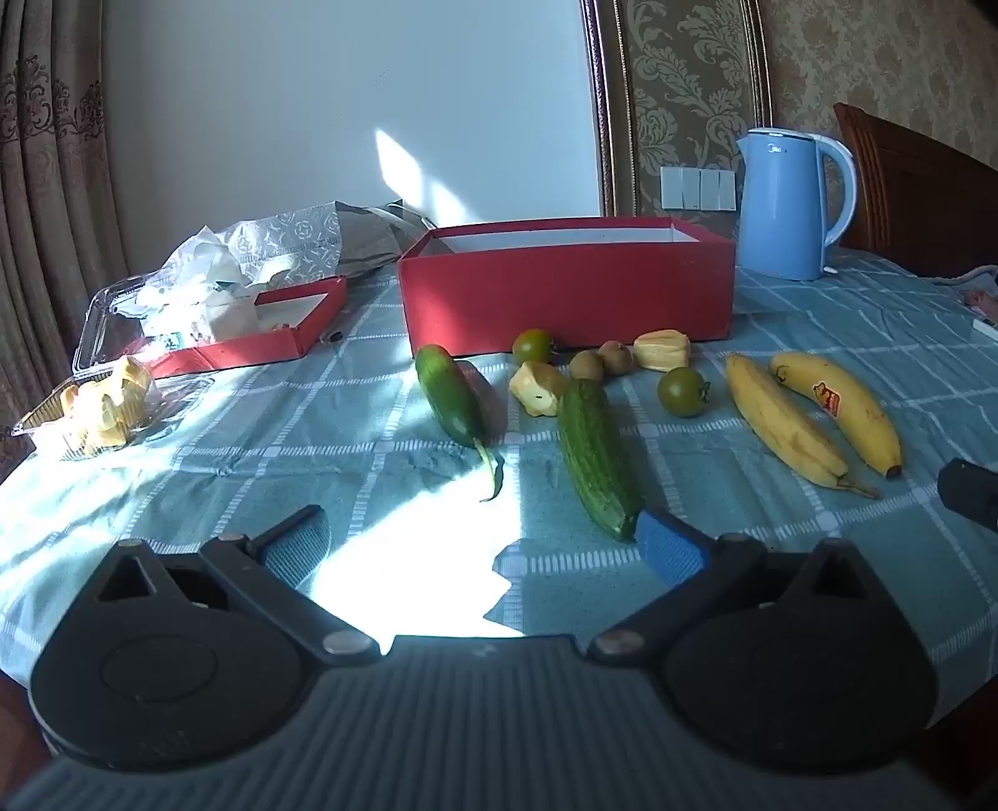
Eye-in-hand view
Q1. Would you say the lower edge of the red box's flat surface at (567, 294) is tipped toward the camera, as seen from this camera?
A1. no

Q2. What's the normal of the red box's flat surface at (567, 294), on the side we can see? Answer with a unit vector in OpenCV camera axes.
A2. x=0.00, y=0.49, z=-0.87

